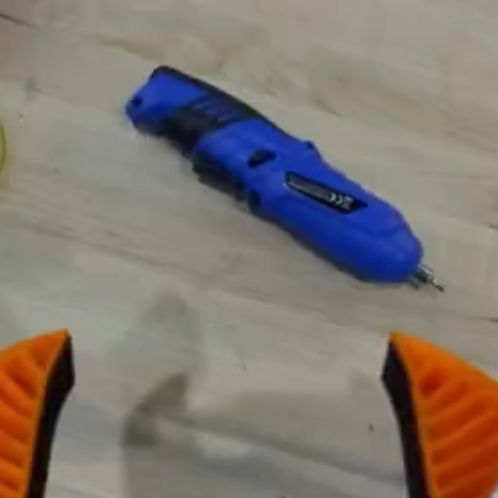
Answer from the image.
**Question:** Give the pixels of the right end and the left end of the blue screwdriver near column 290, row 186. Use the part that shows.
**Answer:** column 440, row 289 and column 140, row 82

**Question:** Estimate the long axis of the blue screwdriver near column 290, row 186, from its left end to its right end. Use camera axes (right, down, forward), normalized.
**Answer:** x=0.82, y=0.57, z=-0.08

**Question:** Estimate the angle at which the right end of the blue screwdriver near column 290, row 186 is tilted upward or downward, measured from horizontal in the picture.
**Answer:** down by 35 degrees

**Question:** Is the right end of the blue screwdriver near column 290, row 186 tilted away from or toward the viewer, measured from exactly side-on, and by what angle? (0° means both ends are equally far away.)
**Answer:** toward by 5 degrees

